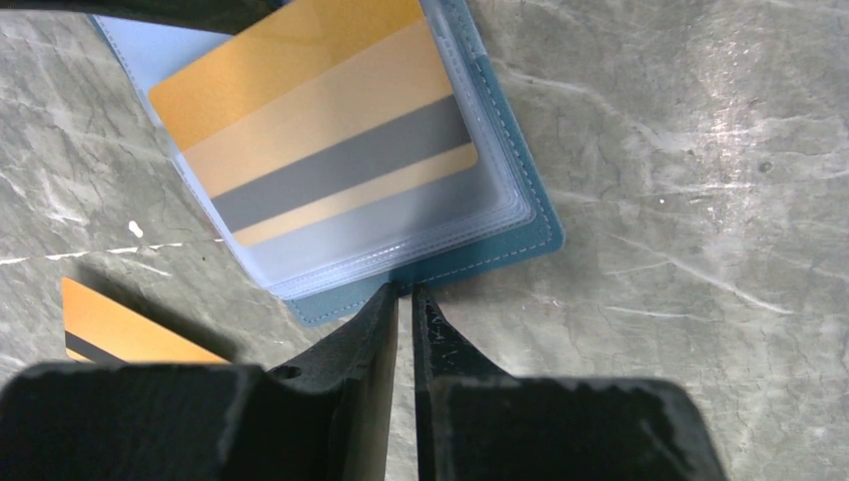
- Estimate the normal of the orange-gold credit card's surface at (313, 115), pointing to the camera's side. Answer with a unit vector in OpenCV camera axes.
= x=-0.16, y=0.46, z=-0.87
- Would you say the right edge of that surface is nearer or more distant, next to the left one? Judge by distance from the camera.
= nearer
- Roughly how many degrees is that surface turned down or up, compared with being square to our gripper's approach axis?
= up by 23°
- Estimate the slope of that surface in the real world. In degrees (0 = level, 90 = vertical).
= 5°
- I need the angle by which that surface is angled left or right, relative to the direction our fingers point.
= left by 10°
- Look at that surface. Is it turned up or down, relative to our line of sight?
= down
